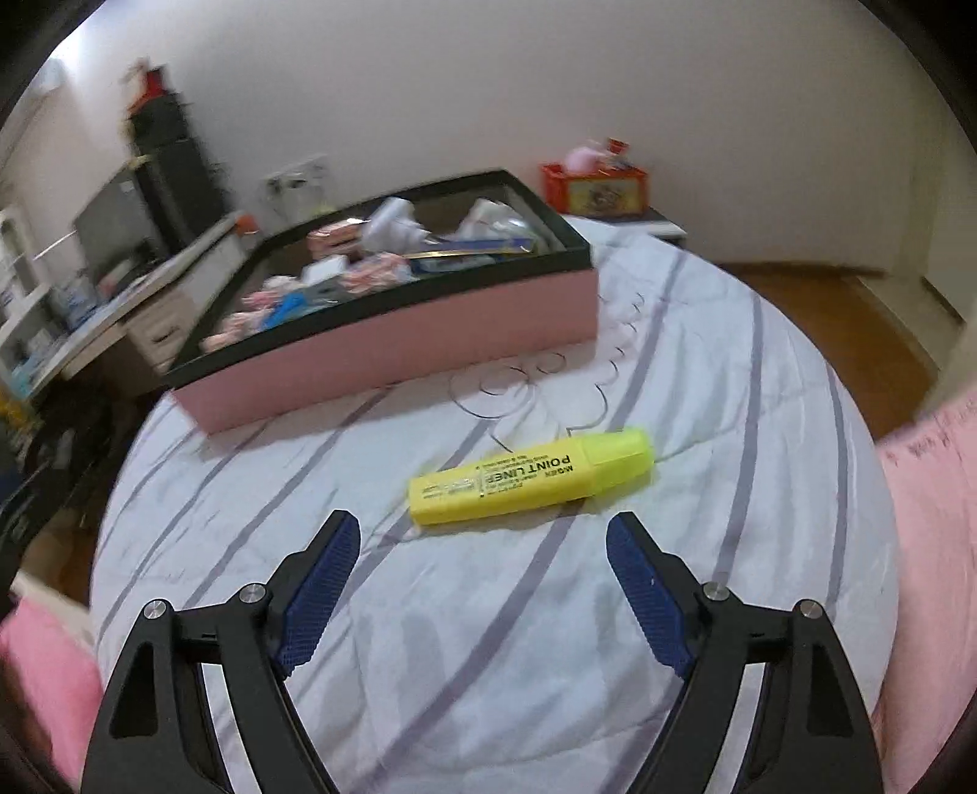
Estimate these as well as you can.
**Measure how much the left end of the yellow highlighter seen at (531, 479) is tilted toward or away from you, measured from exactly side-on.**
0°

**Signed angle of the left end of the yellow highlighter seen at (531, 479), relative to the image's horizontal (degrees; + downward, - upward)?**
13

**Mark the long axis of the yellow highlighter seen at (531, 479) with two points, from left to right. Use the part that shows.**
(409, 505) and (651, 447)

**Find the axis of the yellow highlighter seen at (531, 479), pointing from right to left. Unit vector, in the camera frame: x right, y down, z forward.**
x=-0.97, y=0.24, z=0.06

